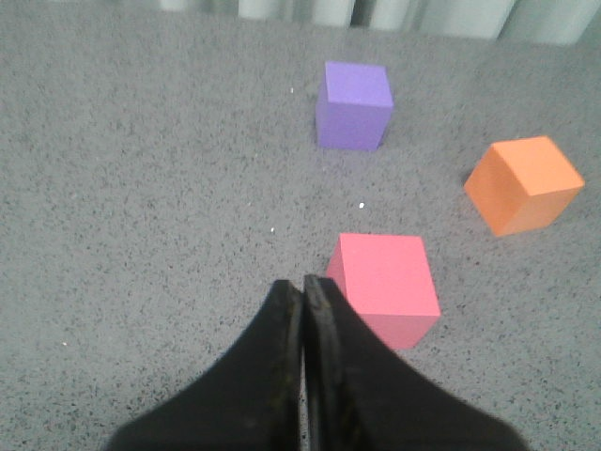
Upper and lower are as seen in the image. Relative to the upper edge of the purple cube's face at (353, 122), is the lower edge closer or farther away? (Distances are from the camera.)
Farther away

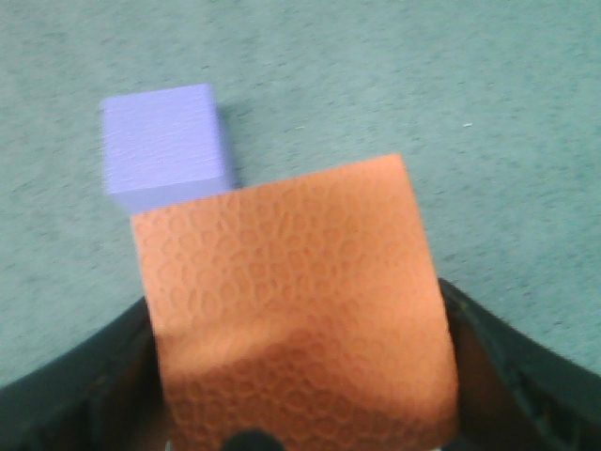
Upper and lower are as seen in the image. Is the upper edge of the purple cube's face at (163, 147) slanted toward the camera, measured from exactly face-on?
No

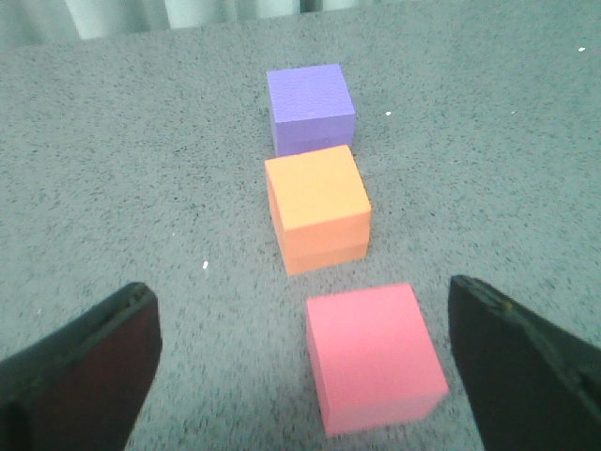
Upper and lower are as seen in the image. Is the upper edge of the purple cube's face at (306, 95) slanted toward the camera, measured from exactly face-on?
No

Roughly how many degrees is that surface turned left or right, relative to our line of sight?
0°

